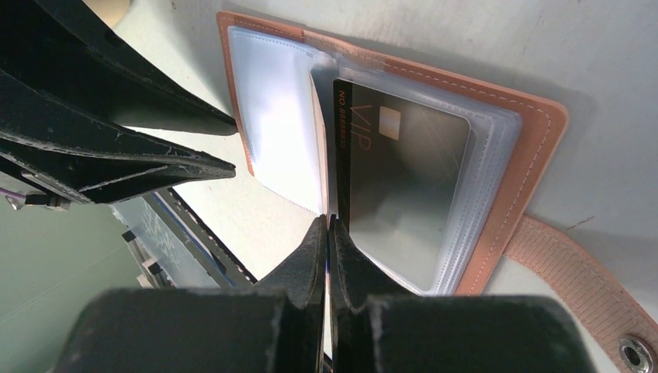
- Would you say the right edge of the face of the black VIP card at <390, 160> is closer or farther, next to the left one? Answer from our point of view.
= Closer
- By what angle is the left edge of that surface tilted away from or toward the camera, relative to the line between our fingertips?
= 39° away
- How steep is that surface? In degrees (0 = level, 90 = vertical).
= 2°
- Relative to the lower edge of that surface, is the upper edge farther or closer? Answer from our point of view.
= Closer
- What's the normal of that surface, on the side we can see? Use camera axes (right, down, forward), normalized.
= (-0.64, 0.49, -0.60)
